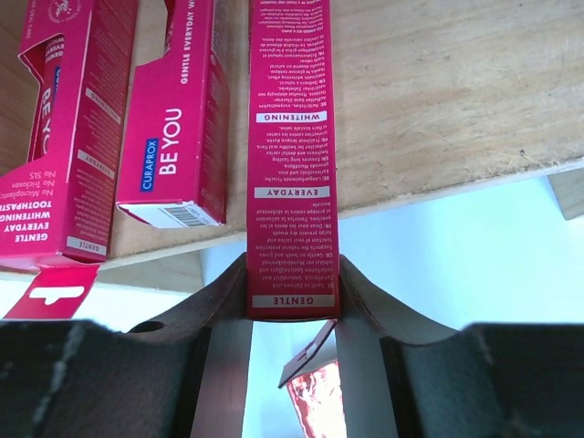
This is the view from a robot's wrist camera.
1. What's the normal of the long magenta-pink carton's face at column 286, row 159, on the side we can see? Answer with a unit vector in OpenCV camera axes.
x=-0.03, y=-0.23, z=-0.97
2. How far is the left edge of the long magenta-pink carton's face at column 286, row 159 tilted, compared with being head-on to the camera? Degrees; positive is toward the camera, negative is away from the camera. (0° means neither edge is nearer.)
-2
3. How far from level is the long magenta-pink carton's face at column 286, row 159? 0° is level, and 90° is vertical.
6 deg
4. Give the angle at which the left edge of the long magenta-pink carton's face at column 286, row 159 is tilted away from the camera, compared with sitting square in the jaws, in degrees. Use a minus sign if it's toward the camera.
0
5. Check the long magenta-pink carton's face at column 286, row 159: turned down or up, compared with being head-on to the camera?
up
